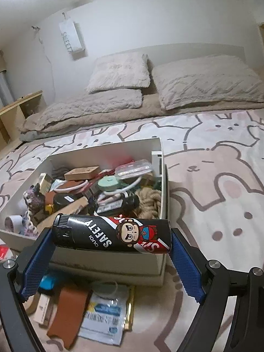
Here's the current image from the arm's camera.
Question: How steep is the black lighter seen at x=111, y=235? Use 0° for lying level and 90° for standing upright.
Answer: 16°

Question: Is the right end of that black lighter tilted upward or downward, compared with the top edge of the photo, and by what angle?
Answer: Down by 5°

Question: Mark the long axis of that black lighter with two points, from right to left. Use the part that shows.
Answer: x=171, y=237 and x=52, y=228

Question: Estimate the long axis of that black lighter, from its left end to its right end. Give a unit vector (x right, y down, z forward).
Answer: [1.00, 0.06, 0.05]

